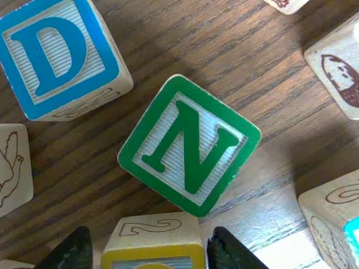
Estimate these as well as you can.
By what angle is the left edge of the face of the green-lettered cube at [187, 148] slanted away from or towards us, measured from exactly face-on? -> towards by 3 deg
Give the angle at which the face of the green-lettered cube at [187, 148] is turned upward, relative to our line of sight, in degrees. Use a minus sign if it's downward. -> -4
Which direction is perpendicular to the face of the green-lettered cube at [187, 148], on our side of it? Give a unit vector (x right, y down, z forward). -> [0.03, 0.03, -1.00]
